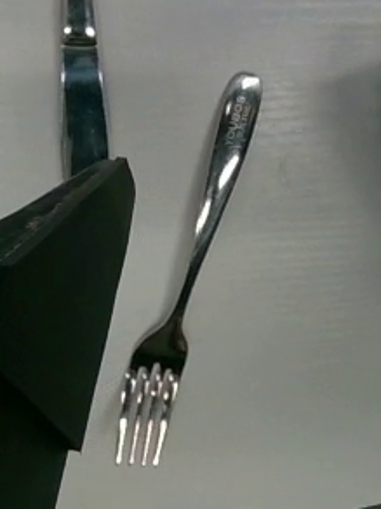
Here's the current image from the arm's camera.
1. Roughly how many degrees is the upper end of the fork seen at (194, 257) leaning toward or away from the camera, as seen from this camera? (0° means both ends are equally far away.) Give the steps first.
Ends: upper (252, 75); lower (128, 465)
Axis, lower to upper (right, down, forward): [0.26, -0.86, -0.44]
Result: Toward by 29 deg
